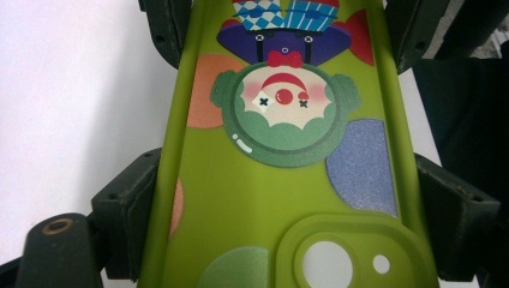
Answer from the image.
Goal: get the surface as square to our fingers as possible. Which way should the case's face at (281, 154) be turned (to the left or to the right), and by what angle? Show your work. Normal (right, down, forward): [-0.03, -0.40, -0.92]
Fingers: [0.00, -0.30, 0.95]
Result: Turn it right by 2°
